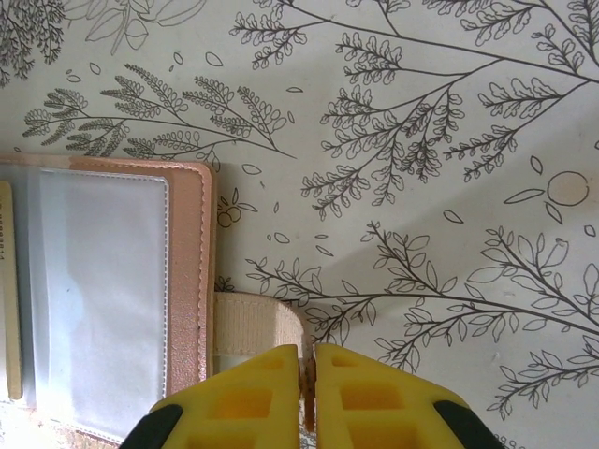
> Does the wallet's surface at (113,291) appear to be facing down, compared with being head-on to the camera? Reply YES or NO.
YES
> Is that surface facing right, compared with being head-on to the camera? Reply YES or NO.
NO
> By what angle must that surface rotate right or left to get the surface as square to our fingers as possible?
Turn it right by 19 deg.
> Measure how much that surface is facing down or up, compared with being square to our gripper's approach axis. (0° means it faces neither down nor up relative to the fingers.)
Up by 19 deg.
